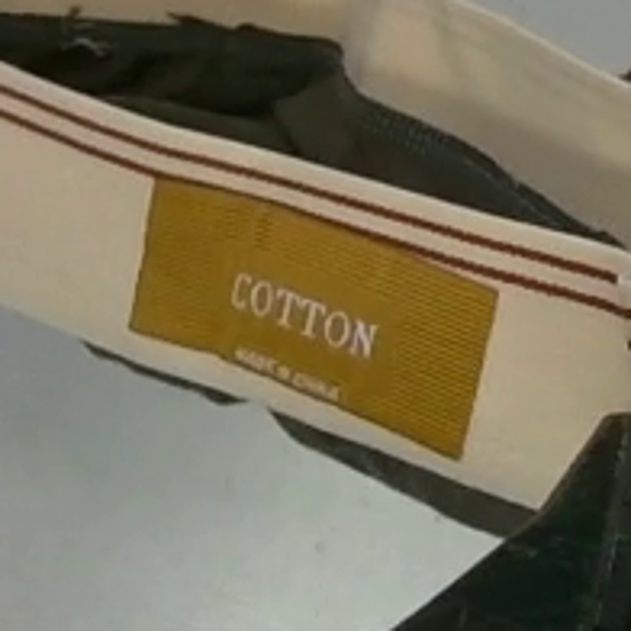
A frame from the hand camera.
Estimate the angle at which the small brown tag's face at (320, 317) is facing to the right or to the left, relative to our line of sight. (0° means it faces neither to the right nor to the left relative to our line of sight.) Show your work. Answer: Normal (right, down, forward): [-0.62, 0.09, -0.78]
Result: Left by 39 degrees
